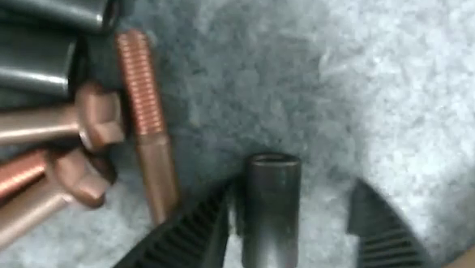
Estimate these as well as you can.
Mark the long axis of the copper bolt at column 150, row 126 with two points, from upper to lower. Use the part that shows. column 129, row 29 and column 170, row 221
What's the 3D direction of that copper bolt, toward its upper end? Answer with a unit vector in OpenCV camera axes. (-0.17, -0.97, -0.18)
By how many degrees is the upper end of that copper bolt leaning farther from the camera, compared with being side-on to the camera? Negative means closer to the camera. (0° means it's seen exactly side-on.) -7
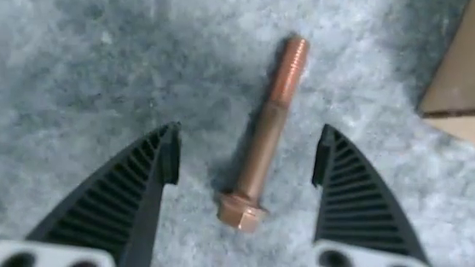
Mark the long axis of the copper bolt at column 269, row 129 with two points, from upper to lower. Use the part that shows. column 301, row 38 and column 234, row 227
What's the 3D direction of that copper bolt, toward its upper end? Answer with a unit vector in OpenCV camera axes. (0.35, -0.93, 0.04)
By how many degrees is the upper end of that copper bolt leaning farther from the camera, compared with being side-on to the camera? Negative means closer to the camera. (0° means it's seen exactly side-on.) 5
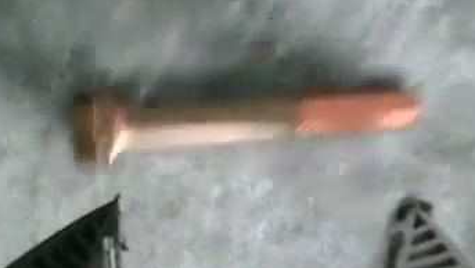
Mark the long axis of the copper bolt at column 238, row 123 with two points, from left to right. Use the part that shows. column 73, row 135 and column 419, row 109
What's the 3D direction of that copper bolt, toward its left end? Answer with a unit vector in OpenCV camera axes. (-0.99, 0.07, -0.14)
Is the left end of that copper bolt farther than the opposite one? no
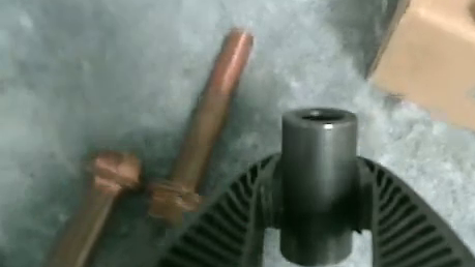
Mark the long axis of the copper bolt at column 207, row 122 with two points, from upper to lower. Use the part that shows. column 246, row 31 and column 164, row 221
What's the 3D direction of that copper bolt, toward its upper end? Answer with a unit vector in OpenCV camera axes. (0.32, -0.87, 0.37)
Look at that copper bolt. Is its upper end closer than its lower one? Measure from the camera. no
